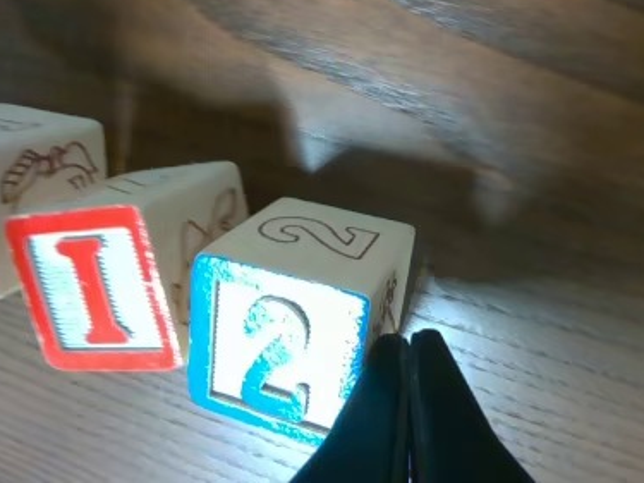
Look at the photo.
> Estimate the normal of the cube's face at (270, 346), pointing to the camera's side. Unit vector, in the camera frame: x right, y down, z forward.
(-0.35, 0.31, -0.88)
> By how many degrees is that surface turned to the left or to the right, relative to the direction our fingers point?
13 degrees to the left
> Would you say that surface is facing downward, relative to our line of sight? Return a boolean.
true
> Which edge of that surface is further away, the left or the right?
the left edge
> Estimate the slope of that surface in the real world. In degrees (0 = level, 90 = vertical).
3 degrees
